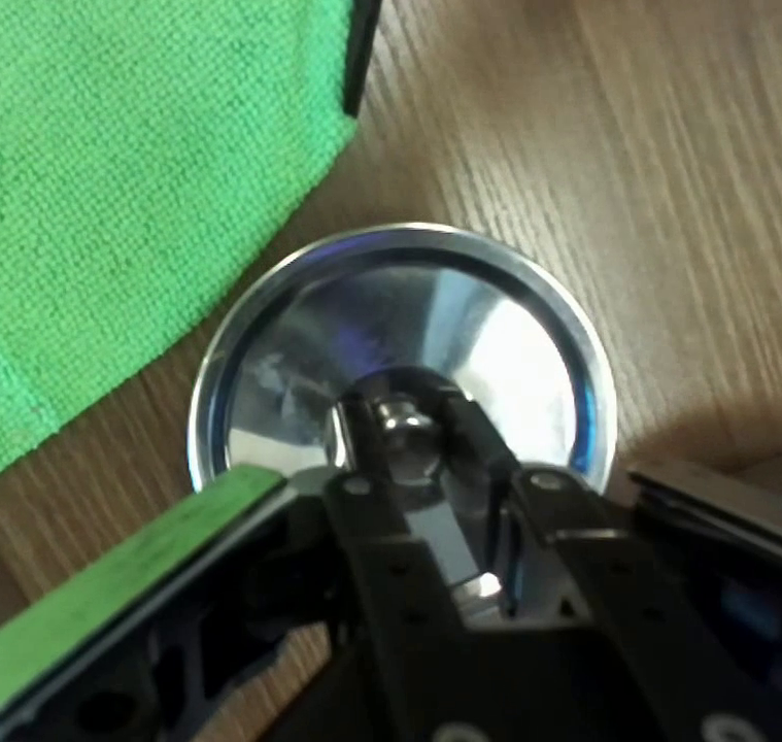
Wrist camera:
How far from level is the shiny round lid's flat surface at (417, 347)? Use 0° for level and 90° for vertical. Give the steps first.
Normal (right, down, forward): (0.18, 0.15, -0.97)
Up: (0.24, 0.16, -0.96)
Result: 4 degrees

